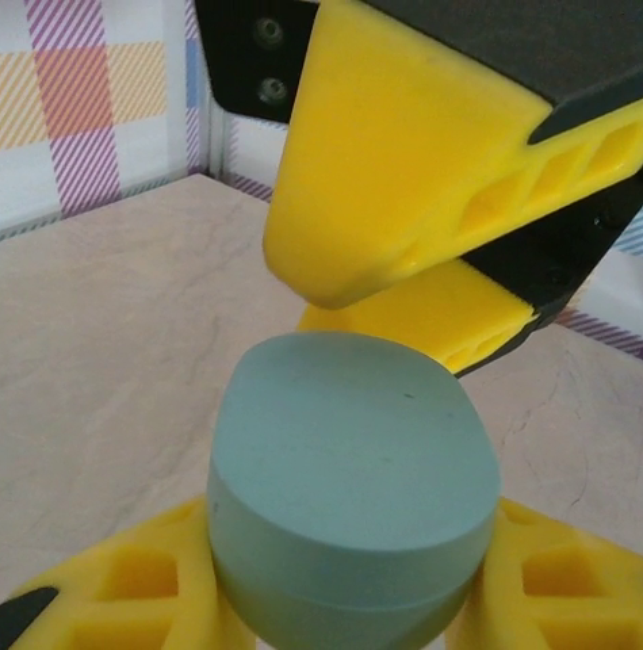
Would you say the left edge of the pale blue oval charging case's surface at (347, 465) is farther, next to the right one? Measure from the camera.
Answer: no
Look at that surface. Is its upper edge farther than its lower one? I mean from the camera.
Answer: yes
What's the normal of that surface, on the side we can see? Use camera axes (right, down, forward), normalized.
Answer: x=0.11, y=-0.83, z=-0.55
